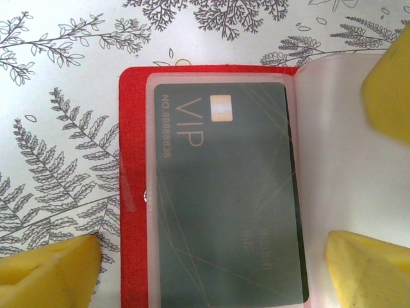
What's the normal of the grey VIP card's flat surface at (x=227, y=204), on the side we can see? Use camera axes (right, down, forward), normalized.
[0.07, -0.17, -0.98]

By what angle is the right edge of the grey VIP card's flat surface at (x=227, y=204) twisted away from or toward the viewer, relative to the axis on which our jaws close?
Away by 5°.

